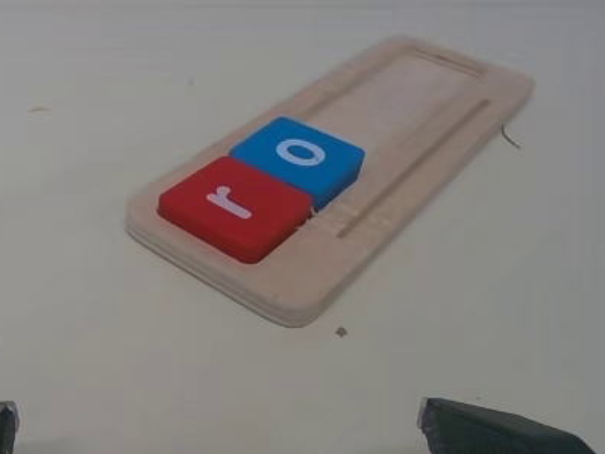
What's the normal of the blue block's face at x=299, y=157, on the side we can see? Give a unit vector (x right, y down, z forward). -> x=0.20, y=-0.79, z=-0.58
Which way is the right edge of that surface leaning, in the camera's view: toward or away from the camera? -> Away
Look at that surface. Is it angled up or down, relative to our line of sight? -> Up
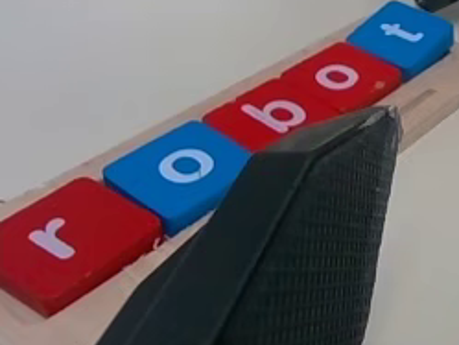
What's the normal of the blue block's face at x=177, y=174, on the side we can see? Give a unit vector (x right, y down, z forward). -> x=-0.10, y=-0.77, z=-0.63
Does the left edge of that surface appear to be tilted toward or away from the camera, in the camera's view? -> Away
